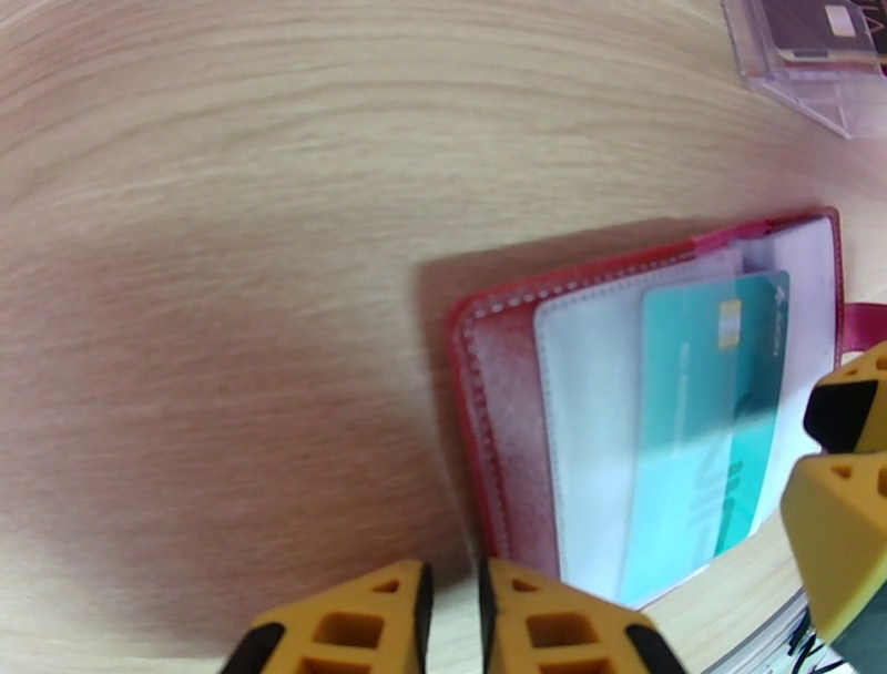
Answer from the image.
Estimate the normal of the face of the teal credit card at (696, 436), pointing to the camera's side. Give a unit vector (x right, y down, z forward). (0.25, 0.20, -0.95)
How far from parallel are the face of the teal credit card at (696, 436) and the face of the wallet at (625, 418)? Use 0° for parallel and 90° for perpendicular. 1 deg.
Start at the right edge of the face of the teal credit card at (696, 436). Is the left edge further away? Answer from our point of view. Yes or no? No.
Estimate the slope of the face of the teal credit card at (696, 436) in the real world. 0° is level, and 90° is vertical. 4 deg.
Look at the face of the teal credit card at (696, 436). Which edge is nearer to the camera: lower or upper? The upper edge.
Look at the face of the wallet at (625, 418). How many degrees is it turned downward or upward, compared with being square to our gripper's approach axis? Upward by 15 deg.
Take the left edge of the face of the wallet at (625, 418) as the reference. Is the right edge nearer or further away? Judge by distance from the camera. Further away.
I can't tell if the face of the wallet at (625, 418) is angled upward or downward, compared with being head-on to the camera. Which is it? Downward.
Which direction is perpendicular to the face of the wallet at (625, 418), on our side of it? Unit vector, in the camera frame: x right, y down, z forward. (0.24, 0.19, -0.95)
